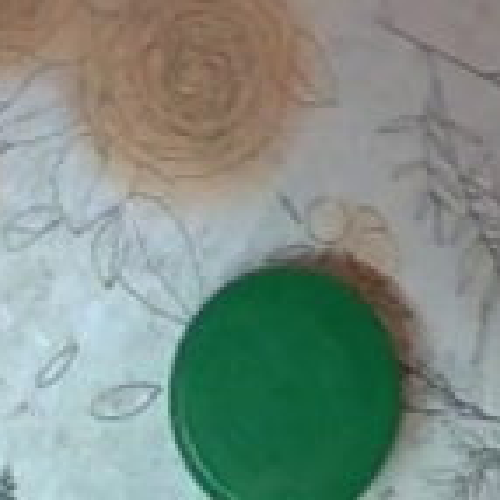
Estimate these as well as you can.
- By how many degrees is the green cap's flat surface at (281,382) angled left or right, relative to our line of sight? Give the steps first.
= Normal (right, down, forward): x=-0.08, y=-0.14, z=-0.99
Result: 3° left
